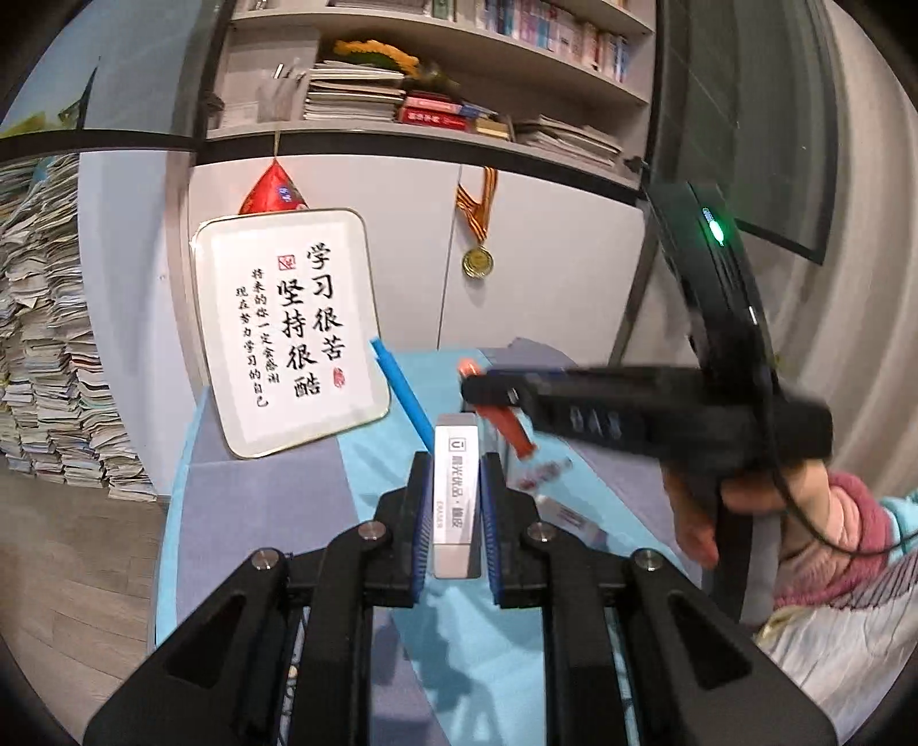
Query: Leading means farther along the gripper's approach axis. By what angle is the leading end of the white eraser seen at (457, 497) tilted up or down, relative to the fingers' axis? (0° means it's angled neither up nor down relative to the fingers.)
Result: Up by 42°
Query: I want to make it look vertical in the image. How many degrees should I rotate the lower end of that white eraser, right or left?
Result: 0°
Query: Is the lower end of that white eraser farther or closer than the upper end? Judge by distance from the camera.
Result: Closer
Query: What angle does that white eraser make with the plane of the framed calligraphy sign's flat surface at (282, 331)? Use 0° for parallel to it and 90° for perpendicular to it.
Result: 27°
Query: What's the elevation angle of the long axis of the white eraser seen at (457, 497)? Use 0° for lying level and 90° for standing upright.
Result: 29°
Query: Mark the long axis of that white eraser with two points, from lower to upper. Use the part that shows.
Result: (457, 579) and (458, 413)
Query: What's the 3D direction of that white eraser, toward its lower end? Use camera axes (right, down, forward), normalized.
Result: [-0.01, 0.84, -0.54]
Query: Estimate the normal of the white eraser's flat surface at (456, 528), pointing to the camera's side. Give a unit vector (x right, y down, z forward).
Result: [-0.04, -0.50, -0.86]
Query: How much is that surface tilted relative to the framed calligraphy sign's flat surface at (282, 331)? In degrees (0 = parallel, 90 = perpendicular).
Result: 51°
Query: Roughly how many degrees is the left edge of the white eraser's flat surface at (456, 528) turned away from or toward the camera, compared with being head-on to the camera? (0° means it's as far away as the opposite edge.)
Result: Away by 3°
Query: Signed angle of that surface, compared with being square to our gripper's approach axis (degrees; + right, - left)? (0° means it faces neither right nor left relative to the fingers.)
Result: -4
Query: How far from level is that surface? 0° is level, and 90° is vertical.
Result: 33°
